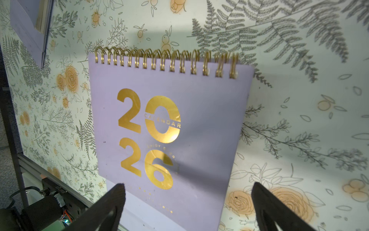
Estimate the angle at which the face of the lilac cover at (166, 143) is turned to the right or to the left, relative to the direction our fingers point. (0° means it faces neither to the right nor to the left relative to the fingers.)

To the left by 24°

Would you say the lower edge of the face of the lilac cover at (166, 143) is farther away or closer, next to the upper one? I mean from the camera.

Farther away

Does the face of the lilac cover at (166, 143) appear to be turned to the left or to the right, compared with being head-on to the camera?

To the left

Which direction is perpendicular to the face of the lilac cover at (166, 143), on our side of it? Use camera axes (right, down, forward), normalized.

(-0.41, 0.19, -0.89)

